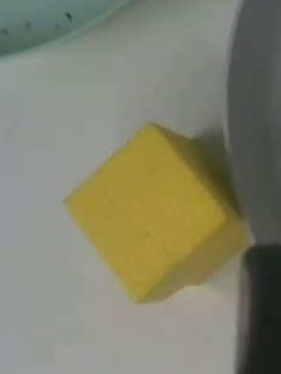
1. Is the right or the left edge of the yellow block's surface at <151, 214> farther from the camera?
The left edge.
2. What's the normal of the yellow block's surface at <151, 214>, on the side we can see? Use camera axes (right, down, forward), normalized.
[-0.34, -0.11, -0.93]
